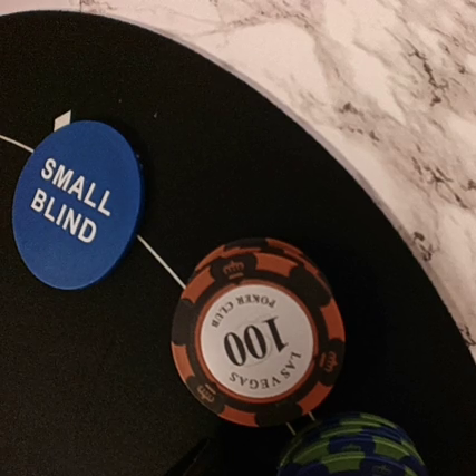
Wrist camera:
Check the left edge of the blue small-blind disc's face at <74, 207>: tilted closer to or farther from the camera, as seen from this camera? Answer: farther
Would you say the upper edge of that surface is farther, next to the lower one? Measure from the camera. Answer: yes
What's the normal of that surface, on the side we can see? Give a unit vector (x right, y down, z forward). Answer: [-0.21, -0.09, -0.97]
